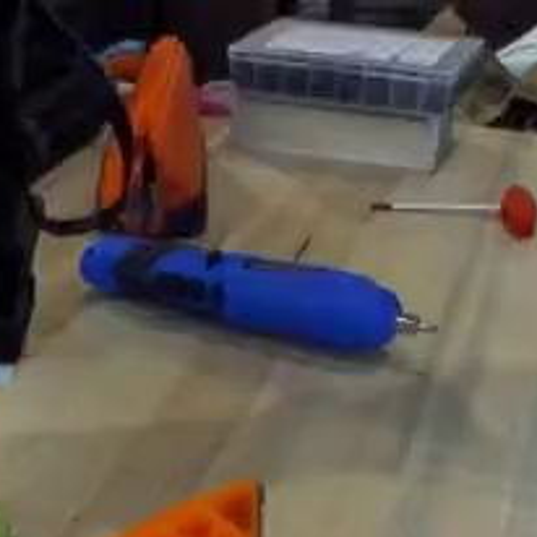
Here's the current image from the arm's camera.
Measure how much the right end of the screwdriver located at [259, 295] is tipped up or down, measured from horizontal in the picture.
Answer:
Down by 13°.
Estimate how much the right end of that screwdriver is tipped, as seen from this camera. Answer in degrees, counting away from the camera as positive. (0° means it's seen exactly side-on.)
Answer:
-22
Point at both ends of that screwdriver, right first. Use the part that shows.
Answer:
[434, 335] and [82, 254]
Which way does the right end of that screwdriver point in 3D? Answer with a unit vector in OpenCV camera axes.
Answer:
x=0.91, y=0.20, z=-0.36
